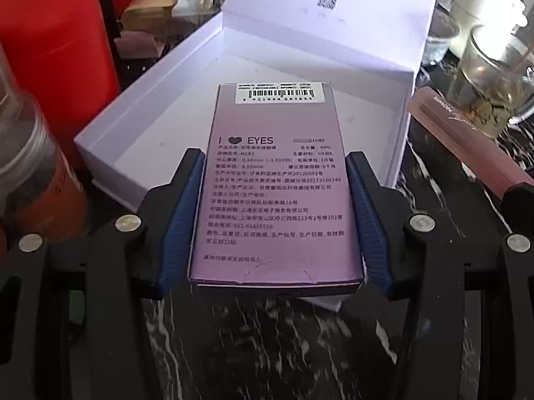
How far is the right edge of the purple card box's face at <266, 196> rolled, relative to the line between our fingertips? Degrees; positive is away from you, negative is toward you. 0
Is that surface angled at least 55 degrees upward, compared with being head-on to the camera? No.
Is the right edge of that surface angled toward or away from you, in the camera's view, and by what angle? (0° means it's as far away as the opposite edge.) Away from me by 1 degree.
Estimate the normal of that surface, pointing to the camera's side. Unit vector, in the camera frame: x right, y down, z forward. (0.01, -0.51, -0.86)
